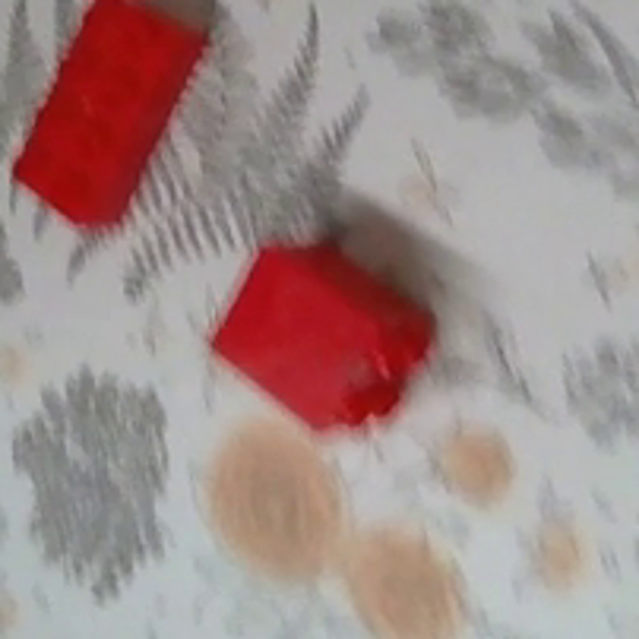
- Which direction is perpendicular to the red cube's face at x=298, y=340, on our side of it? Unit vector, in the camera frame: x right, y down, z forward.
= (-0.44, 0.07, -0.90)
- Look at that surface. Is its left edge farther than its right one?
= Yes
